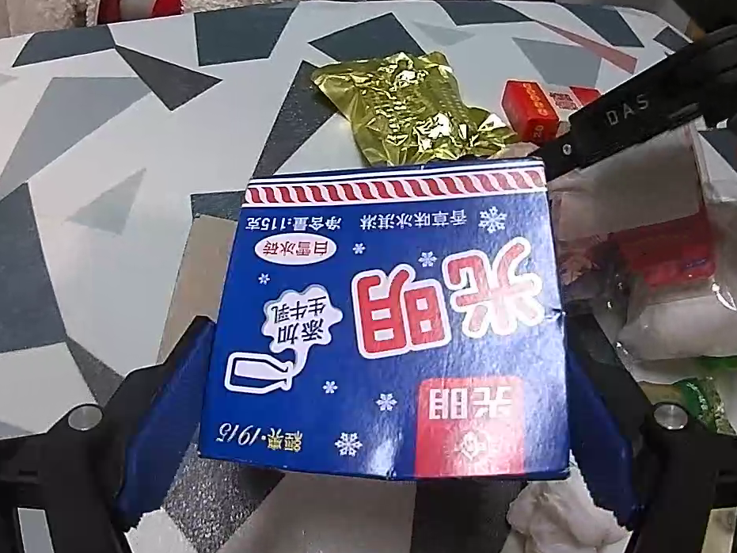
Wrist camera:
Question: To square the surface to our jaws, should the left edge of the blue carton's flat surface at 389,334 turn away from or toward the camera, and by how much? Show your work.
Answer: Normal (right, down, forward): (-0.18, -0.40, -0.90)
Line between the fingertips: (1.00, 0.01, 0.00)
Result: turn it 10 deg toward the camera

